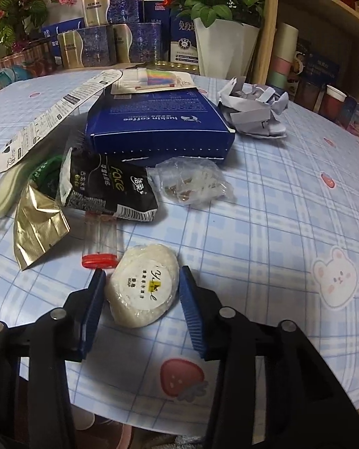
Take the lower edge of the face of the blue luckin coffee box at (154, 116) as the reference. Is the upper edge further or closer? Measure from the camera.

further

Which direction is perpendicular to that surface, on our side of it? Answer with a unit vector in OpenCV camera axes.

(0.09, -0.62, -0.78)

